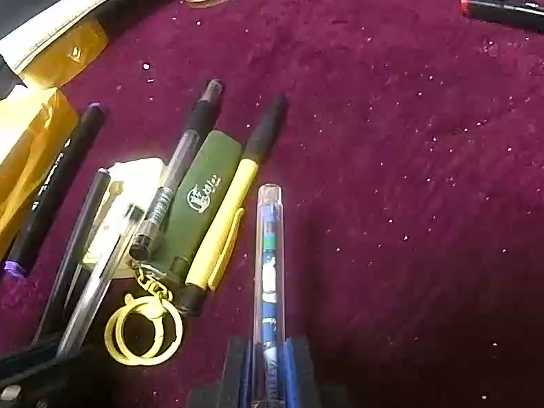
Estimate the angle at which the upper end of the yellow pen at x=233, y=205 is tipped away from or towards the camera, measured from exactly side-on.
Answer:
32 degrees away from the camera
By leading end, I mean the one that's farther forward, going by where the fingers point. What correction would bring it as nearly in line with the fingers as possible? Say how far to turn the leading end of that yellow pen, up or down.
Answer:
turn it 47 degrees down
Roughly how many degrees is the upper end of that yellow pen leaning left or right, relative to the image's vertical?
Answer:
23 degrees right
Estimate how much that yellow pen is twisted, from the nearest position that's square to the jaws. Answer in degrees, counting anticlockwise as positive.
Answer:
-23
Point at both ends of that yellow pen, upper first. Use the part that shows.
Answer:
x=281, y=95 and x=188, y=316
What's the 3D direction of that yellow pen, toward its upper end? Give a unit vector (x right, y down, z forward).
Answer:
(0.30, -0.80, 0.52)
